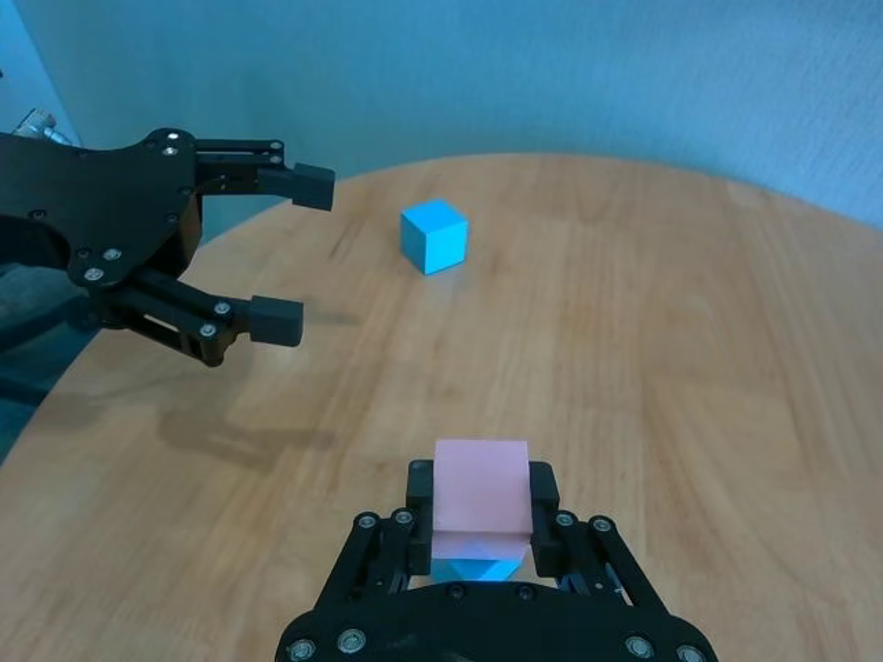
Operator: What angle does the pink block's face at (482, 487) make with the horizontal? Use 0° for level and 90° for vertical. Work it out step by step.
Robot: Normal (right, down, forward): (0.05, -0.64, -0.77)
Up: (0.05, -0.71, -0.70)
Result: 6 degrees
